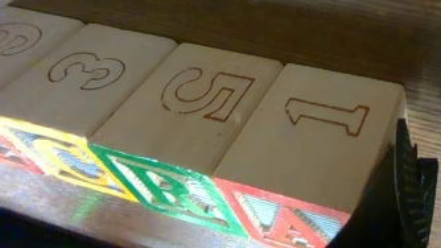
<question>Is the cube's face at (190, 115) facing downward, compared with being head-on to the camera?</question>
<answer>No</answer>
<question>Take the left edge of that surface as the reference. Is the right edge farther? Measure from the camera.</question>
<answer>No</answer>
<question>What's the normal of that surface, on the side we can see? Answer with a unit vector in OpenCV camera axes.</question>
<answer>x=-0.32, y=-0.57, z=-0.76</answer>
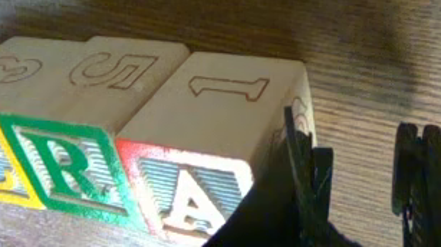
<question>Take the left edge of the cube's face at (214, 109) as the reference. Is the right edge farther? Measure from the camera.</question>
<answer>No</answer>
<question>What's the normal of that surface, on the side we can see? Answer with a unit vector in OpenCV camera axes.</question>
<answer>x=-0.22, y=-0.73, z=-0.65</answer>
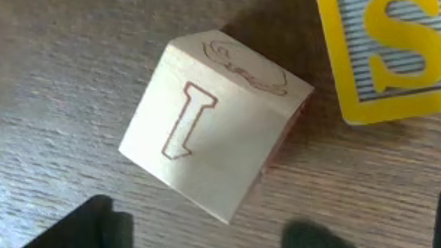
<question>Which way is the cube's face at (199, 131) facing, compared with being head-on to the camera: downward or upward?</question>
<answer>Down</answer>
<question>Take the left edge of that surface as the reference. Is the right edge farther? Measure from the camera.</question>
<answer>No</answer>
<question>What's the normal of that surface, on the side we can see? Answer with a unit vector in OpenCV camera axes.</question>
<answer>x=-0.34, y=0.25, z=-0.91</answer>
